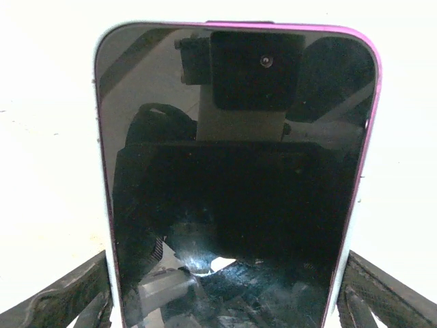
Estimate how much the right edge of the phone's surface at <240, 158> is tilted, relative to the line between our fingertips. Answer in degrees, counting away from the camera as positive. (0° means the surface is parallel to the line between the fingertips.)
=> -1
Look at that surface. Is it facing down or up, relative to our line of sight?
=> Down
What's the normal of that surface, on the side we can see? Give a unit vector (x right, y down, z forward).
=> x=-0.05, y=0.25, z=-0.97
